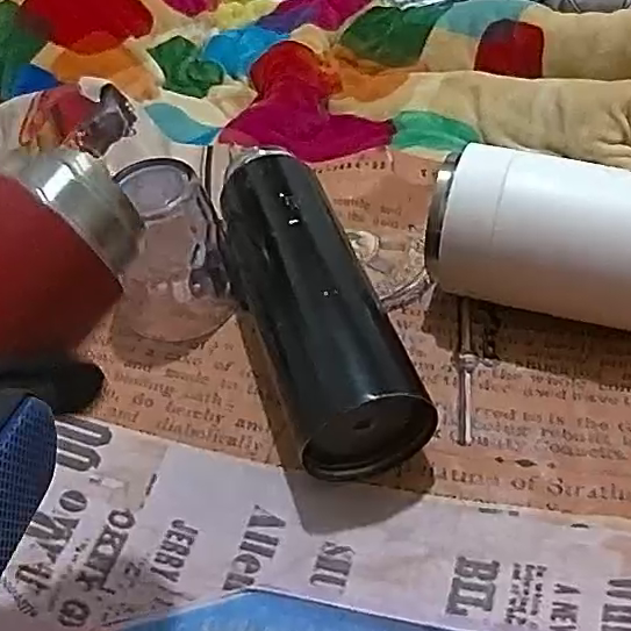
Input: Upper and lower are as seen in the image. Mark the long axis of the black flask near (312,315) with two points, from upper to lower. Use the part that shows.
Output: (252,152) and (375,476)
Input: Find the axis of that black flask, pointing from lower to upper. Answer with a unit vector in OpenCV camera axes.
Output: (-0.27, -0.71, 0.65)
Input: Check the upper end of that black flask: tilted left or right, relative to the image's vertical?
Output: Left
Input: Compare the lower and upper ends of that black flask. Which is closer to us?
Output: Lower
